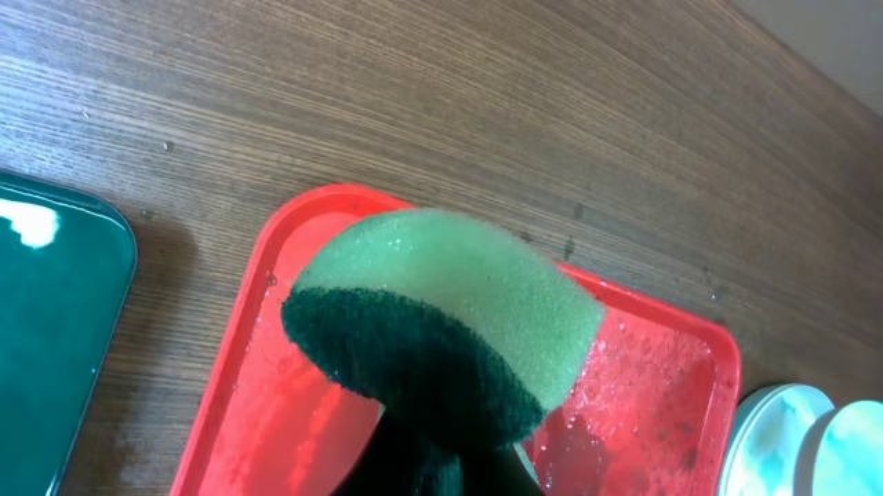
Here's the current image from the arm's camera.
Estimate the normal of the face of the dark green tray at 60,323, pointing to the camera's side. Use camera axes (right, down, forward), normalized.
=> [0.41, 0.03, -0.91]
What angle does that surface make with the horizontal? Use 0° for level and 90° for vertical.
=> 1 degree
